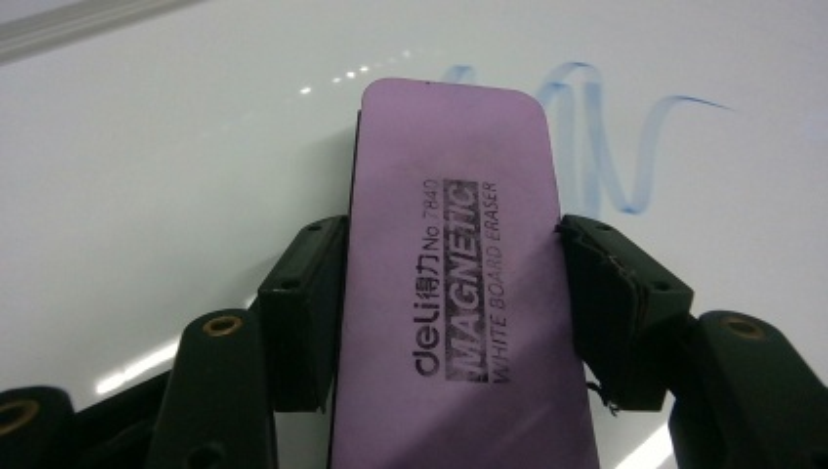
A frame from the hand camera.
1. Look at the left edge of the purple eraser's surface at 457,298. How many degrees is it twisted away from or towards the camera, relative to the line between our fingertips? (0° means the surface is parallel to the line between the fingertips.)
6 degrees towards
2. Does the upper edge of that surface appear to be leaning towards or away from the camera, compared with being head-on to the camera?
away
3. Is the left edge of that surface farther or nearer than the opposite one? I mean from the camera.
nearer
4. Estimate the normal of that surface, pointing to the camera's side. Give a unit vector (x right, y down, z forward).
[0.10, -0.40, -0.91]
